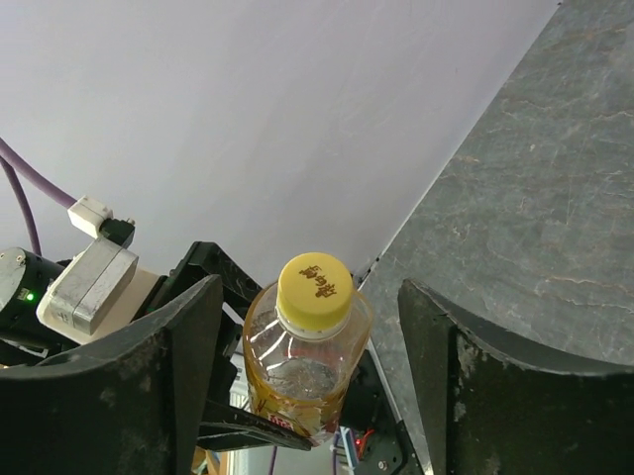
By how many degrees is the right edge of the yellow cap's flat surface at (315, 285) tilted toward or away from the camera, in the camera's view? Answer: 1° away from the camera
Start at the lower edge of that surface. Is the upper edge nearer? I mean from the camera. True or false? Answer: false
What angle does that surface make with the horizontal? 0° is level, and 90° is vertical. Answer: 61°
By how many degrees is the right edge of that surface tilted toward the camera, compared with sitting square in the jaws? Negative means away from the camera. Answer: -1
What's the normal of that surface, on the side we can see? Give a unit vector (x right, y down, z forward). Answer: x=0.02, y=-0.53, z=-0.85
